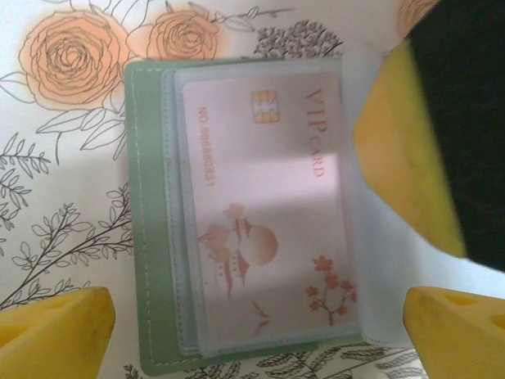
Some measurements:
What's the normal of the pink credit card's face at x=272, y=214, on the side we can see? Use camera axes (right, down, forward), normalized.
x=0.04, y=-0.11, z=-0.99

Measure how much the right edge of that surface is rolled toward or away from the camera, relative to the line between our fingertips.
5° away

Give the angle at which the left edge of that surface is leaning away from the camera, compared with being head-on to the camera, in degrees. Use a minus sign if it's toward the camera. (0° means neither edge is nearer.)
-6

